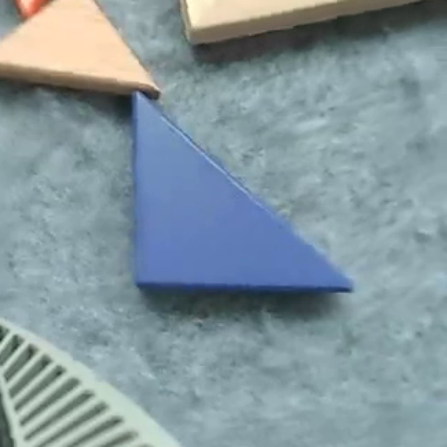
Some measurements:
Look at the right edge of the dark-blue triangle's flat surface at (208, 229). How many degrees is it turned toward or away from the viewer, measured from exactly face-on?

6° away

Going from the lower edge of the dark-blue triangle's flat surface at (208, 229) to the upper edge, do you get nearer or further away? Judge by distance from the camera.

Further away

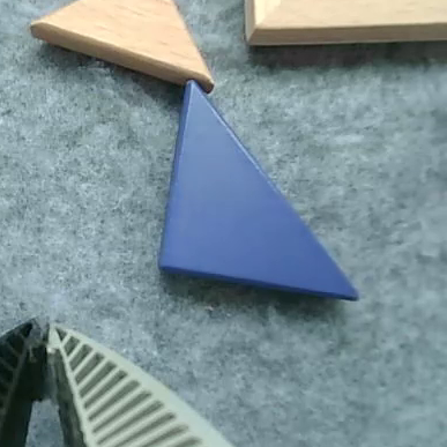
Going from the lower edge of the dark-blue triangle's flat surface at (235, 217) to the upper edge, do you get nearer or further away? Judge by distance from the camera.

Further away

